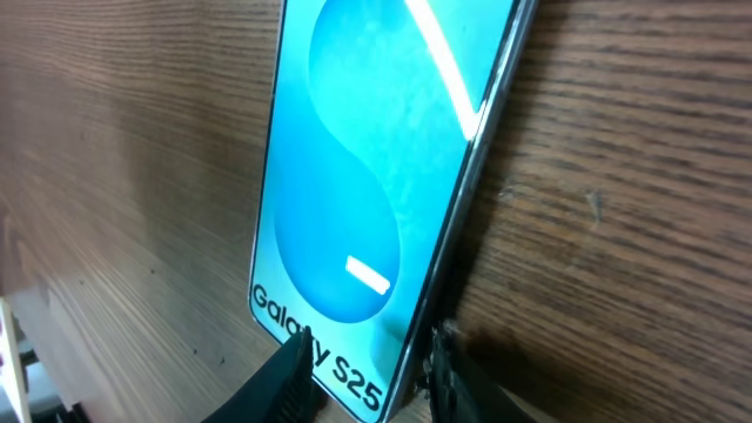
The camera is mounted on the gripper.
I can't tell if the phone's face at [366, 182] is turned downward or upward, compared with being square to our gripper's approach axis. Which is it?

Up

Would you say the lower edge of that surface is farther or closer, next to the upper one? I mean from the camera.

Farther

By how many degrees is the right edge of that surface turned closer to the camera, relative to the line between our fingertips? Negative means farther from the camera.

39

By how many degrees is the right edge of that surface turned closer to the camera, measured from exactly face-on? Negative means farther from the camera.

40

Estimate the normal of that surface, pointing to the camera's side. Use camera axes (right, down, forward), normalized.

x=-0.63, y=0.17, z=-0.76

